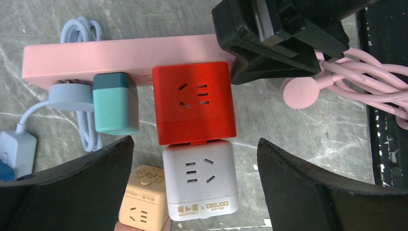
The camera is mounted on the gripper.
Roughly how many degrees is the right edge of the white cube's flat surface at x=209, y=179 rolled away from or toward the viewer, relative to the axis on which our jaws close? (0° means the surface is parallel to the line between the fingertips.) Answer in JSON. {"direction": "away", "degrees": 5}
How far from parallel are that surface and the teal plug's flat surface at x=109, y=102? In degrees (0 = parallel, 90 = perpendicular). 3 deg
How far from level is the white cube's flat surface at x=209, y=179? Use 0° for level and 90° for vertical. 19 deg
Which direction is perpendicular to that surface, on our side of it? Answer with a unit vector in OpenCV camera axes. (0.08, -0.07, -0.99)
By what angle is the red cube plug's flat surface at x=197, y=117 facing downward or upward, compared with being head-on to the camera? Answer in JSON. {"direction": "up", "degrees": 7}
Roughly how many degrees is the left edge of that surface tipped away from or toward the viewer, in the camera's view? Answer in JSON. {"direction": "toward", "degrees": 3}
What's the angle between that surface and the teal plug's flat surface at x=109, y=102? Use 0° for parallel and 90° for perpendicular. 1 deg
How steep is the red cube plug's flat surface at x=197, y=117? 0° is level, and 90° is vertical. 22 deg
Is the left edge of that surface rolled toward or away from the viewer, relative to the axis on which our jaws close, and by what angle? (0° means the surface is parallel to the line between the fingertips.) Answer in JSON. {"direction": "toward", "degrees": 5}
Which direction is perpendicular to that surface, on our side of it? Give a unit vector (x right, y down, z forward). (0.09, -0.13, -0.99)
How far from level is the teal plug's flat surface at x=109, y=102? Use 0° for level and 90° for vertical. 22 deg
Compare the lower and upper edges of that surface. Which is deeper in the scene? Upper
